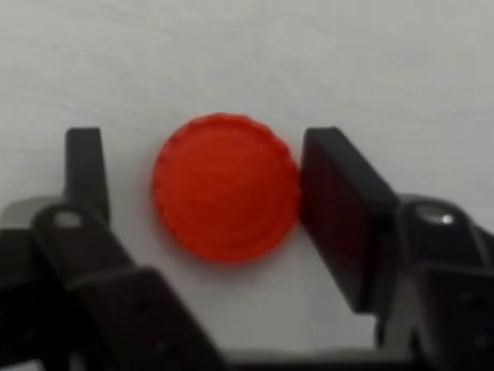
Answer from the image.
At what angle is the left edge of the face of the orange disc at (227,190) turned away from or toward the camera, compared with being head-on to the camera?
Toward the camera by 10°.
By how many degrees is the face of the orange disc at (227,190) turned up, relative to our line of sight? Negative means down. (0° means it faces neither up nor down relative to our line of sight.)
8
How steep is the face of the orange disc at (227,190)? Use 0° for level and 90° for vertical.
3°.
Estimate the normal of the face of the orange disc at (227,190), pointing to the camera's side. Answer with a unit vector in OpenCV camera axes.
(0.19, -0.14, -0.97)
